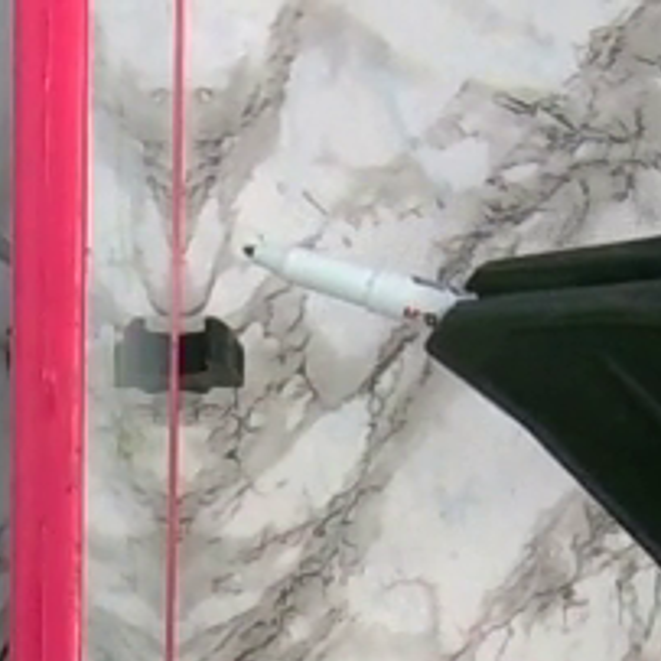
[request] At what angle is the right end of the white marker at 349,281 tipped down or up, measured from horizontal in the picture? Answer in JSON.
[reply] {"direction": "down", "degrees": 16}
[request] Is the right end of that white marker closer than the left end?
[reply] Yes.
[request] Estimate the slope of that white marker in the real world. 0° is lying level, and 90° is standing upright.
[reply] 49°.
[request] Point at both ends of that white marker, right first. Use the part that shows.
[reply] 457,311 and 242,251
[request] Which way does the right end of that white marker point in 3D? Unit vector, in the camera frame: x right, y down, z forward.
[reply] x=0.90, y=0.28, z=-0.34
